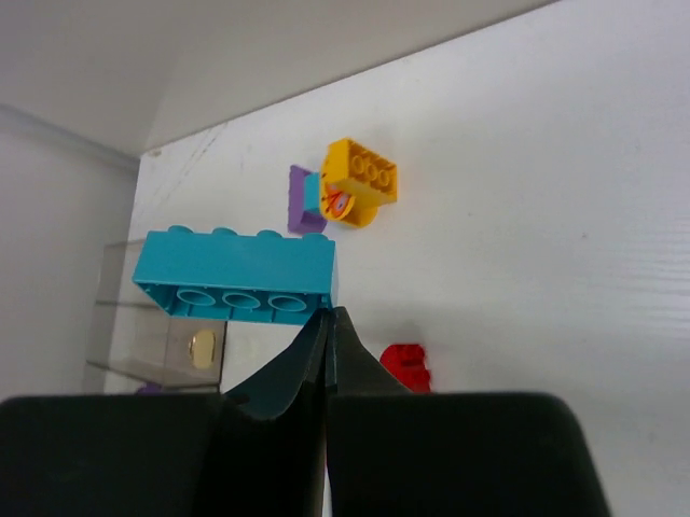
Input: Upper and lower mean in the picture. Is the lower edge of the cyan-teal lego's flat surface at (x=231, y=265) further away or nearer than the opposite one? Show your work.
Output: Normal (right, down, forward): x=0.02, y=-0.50, z=-0.86
Result: Nearer.
